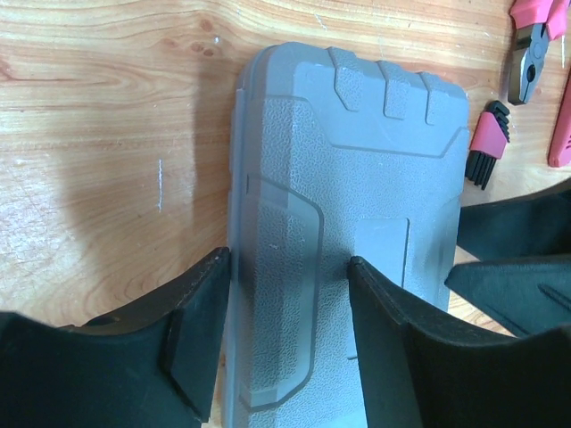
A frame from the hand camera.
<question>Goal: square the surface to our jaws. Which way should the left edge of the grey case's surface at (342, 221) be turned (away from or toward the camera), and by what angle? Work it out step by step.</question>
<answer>Normal (right, down, forward): (0.45, 0.11, -0.89)
Line between the fingertips: (1.00, 0.02, -0.02)
Result: turn it away from the camera by 28 degrees</answer>
